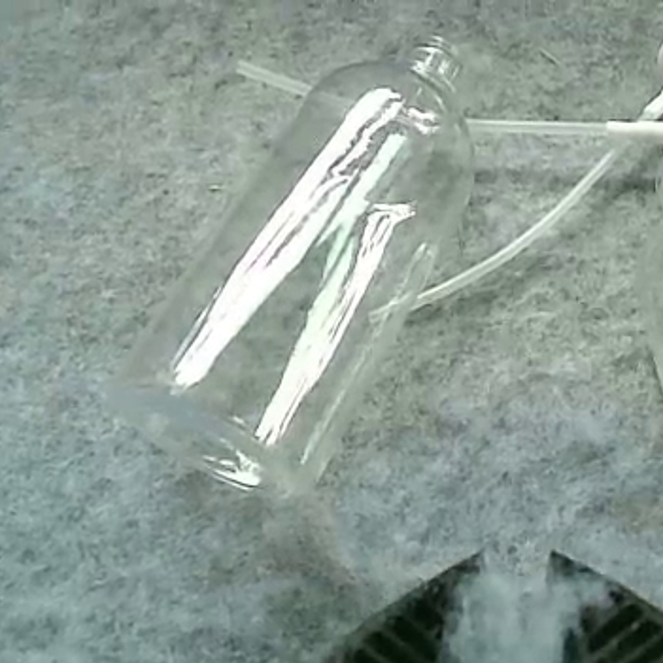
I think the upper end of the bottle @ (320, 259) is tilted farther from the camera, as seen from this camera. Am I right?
Yes

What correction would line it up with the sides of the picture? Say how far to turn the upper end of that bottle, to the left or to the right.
Turn it left by 30 degrees

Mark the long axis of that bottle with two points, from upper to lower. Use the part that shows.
(443, 42) and (200, 468)

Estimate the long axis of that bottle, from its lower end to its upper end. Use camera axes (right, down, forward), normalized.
[0.44, -0.81, 0.39]

